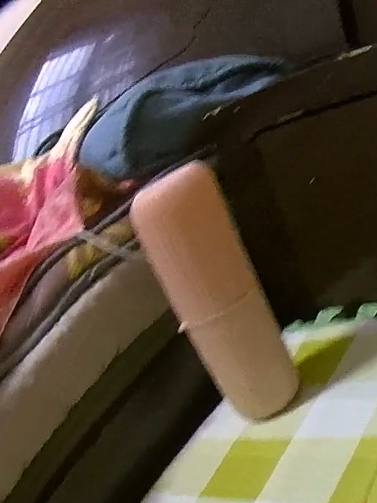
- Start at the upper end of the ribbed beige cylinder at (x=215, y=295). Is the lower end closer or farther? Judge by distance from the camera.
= farther
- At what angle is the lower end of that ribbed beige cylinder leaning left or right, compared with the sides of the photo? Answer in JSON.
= {"direction": "right", "degrees": 25}
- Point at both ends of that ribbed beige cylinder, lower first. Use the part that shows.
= (x=275, y=413) and (x=163, y=176)
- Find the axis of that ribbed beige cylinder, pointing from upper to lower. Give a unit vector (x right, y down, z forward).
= x=0.45, y=0.87, z=0.19
